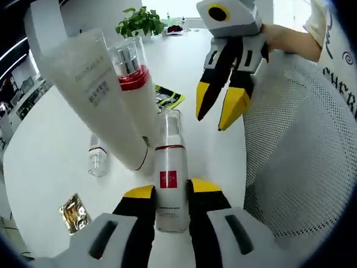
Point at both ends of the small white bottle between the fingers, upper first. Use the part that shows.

(170, 109) and (172, 232)

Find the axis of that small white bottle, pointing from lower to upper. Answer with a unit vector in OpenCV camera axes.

[-0.05, -0.91, 0.41]

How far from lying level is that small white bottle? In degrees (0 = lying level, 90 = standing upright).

13°

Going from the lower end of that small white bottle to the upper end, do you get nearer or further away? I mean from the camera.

further away

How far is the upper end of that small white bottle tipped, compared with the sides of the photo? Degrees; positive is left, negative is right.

1

